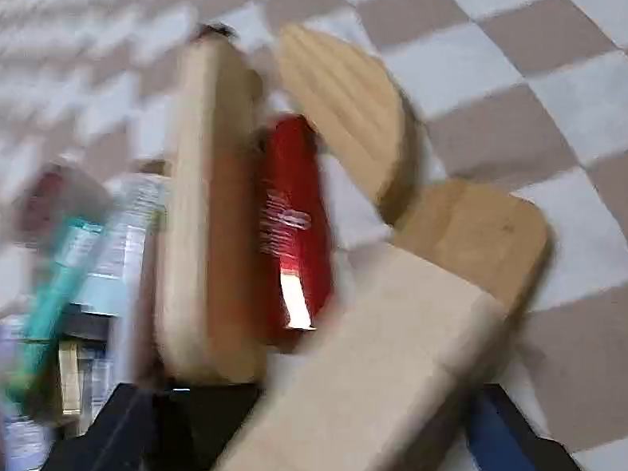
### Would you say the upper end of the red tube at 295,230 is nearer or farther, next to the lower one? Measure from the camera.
farther

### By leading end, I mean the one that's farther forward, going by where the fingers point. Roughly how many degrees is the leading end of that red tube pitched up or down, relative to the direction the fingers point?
51 degrees up

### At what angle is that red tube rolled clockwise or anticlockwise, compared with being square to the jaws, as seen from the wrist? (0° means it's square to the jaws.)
4 degrees anticlockwise

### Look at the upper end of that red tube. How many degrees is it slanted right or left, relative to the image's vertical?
3 degrees left

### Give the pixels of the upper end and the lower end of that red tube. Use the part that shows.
289,113 and 300,347

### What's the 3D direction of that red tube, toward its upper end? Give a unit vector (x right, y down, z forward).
x=-0.06, y=-0.89, z=0.46

